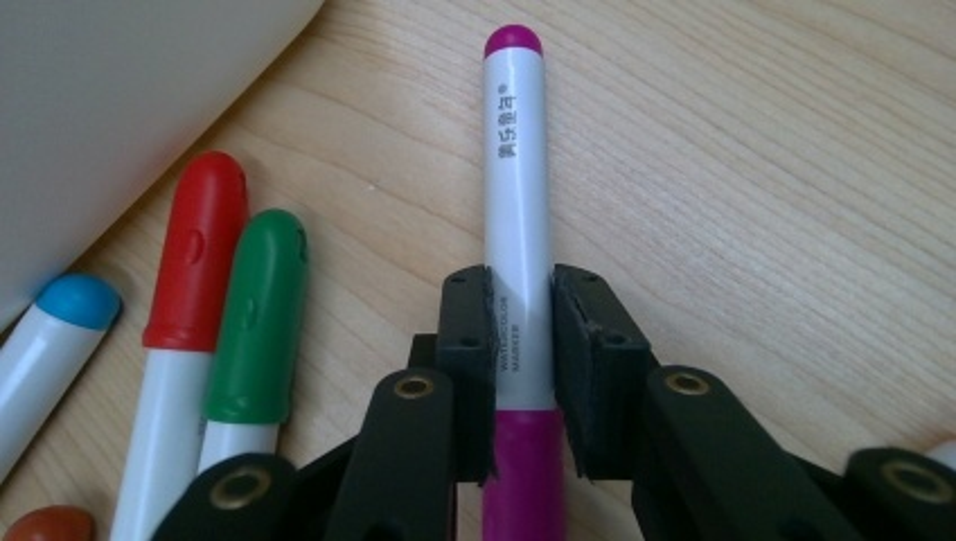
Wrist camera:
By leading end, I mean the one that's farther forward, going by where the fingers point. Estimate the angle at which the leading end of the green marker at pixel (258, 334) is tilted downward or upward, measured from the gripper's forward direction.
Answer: Upward by 61°
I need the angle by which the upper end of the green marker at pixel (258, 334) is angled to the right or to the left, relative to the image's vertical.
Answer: To the right by 9°
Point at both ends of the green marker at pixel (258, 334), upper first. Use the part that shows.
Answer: (279, 210) and (236, 470)
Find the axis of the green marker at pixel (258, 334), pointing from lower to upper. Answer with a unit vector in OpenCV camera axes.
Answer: (0.08, -0.98, 0.19)
